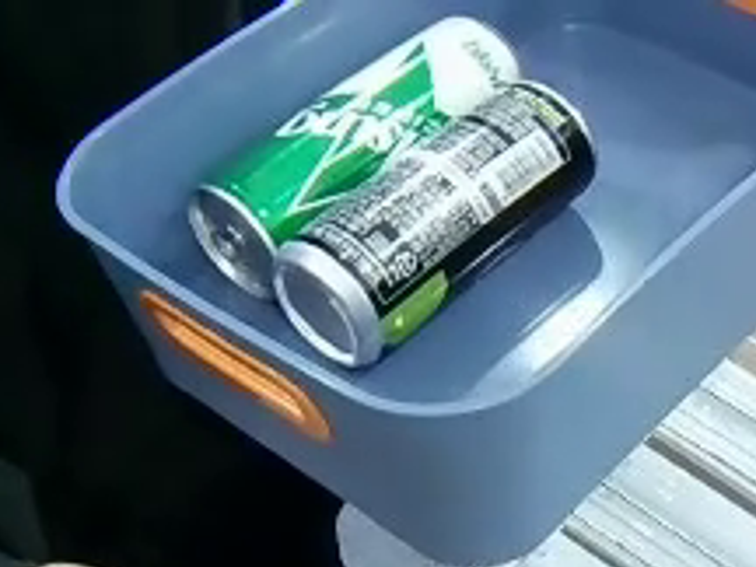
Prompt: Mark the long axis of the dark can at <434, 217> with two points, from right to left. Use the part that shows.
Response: <572, 106> and <301, 333>

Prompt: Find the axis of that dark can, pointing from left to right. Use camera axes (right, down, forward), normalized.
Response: [0.69, -0.62, 0.37]

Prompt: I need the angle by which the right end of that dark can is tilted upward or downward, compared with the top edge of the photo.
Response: Up by 40 degrees.

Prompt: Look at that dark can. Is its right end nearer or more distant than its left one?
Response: More distant.

